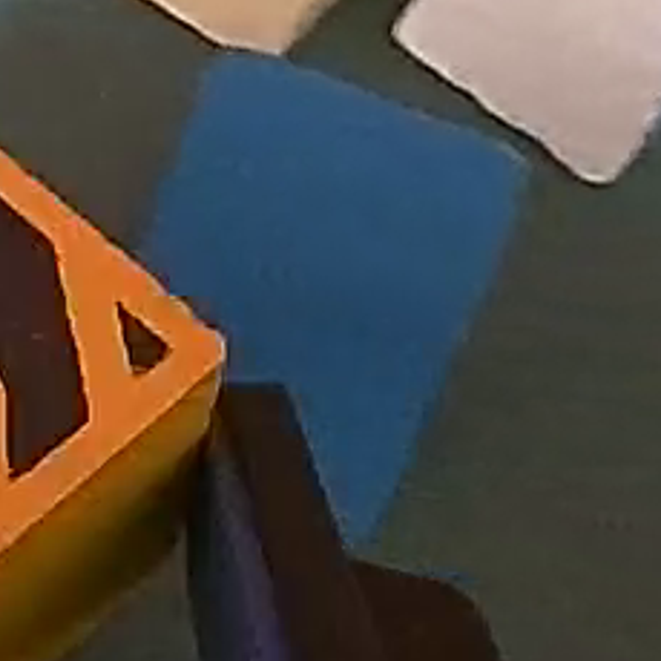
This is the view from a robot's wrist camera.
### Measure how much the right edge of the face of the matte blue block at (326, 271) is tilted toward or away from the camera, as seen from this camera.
Toward by 7°

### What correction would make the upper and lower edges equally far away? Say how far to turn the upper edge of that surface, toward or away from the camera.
Turn it away from the camera by 7°

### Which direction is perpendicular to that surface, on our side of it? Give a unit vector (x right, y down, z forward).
(-0.12, 0.15, -0.98)

